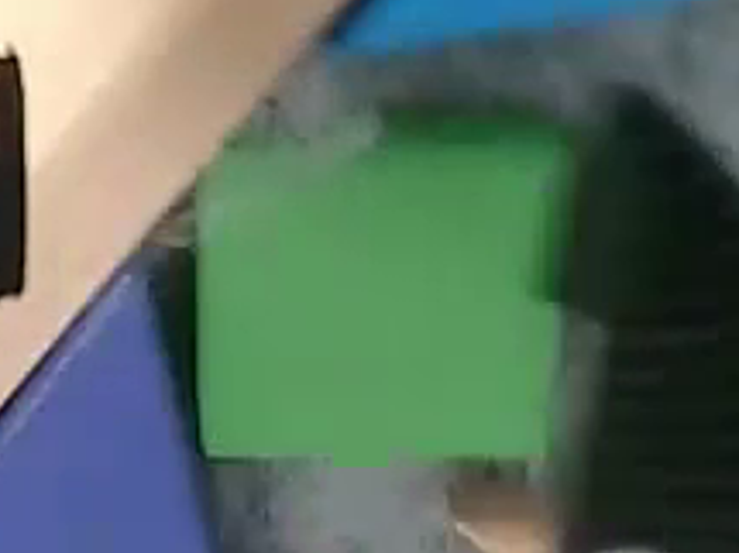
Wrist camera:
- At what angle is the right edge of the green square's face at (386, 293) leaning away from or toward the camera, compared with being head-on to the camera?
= 9° away from the camera
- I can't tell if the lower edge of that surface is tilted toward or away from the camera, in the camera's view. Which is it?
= Away from the camera
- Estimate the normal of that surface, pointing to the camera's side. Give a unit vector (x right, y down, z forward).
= (0.12, 0.54, -0.83)
